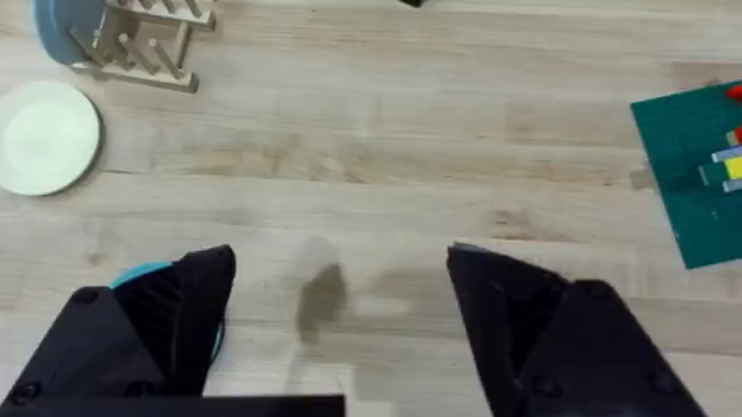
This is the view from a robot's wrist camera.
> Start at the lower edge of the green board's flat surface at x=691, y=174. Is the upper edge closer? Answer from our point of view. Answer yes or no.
No.
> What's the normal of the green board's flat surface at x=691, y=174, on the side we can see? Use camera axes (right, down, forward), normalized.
x=-0.01, y=-0.21, z=-0.98
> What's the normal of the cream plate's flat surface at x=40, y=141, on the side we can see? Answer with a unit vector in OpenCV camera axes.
x=0.04, y=-0.20, z=-0.98
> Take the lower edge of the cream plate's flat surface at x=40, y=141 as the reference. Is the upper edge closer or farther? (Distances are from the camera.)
Farther.
